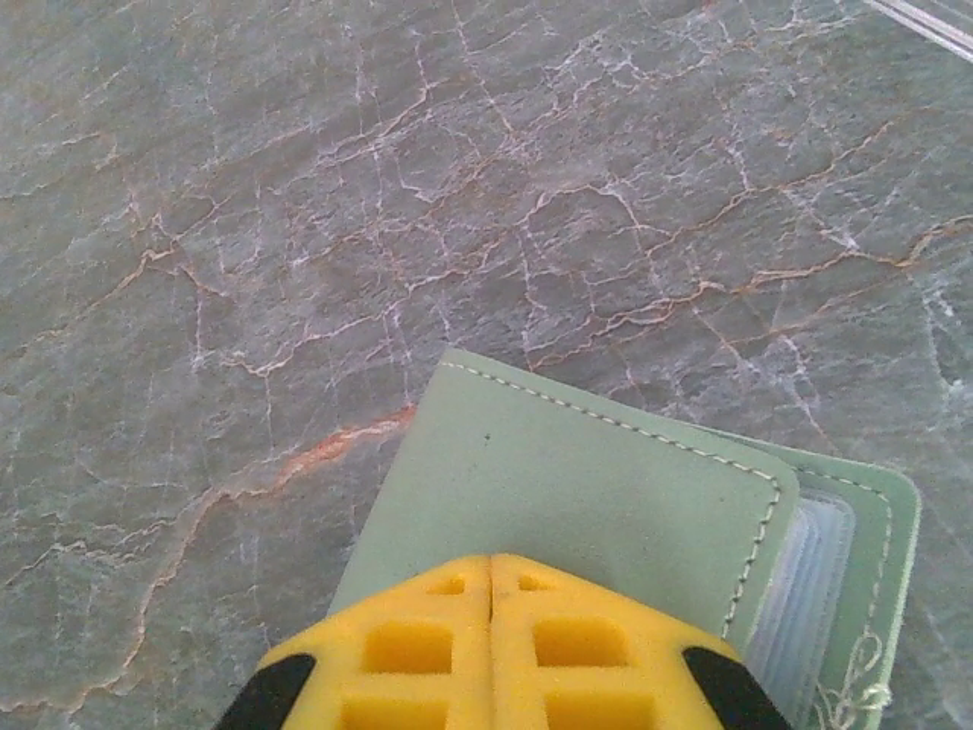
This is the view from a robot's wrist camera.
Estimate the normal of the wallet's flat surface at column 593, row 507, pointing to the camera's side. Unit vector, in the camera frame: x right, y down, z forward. (-0.36, -0.20, -0.91)
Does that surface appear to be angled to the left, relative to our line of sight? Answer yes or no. Yes
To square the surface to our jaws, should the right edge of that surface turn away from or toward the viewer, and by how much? Turn it 21° away from the viewer
